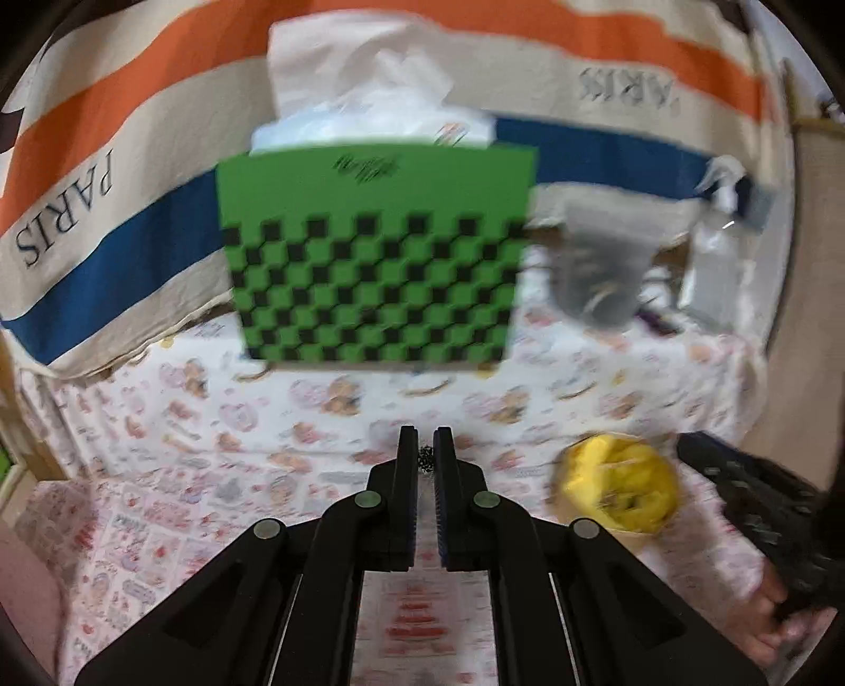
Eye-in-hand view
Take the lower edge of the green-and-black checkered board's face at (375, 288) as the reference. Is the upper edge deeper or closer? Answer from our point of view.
Closer
